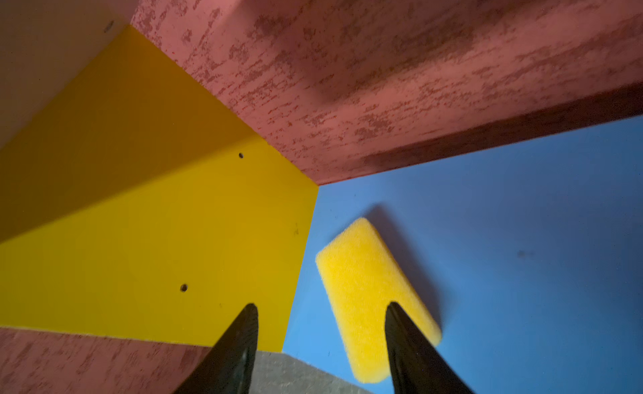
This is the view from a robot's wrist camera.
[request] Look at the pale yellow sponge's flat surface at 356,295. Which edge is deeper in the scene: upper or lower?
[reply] the upper edge
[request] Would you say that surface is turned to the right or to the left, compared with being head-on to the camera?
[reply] to the left
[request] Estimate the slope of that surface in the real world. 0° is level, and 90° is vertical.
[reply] 2 degrees
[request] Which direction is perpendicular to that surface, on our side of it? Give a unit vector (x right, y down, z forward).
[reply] (-0.60, -0.46, -0.66)
